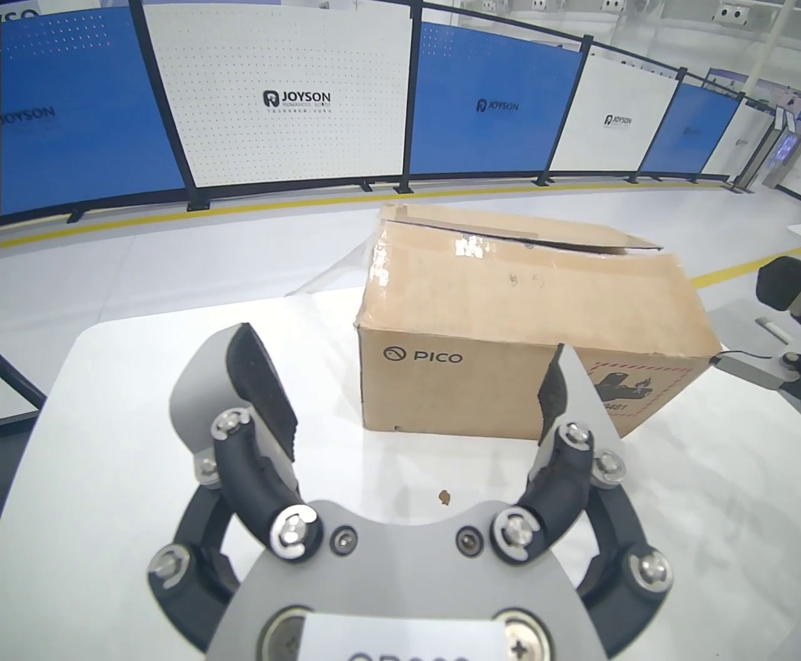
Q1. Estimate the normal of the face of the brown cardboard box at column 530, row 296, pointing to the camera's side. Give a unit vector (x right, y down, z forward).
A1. (0.06, -0.54, -0.84)

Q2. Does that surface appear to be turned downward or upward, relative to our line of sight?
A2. Up

